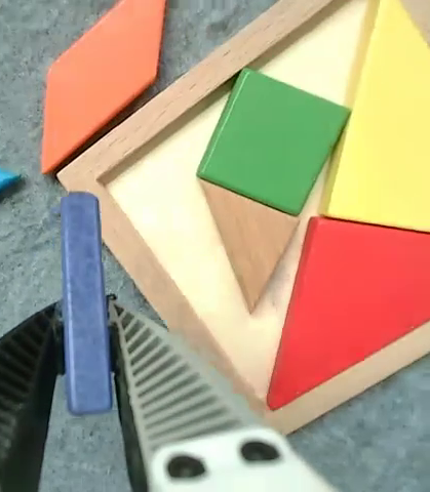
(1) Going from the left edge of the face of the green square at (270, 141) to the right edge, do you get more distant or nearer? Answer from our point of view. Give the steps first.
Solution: Normal (right, down, forward): [0.14, 0.16, -0.98]
Result: more distant
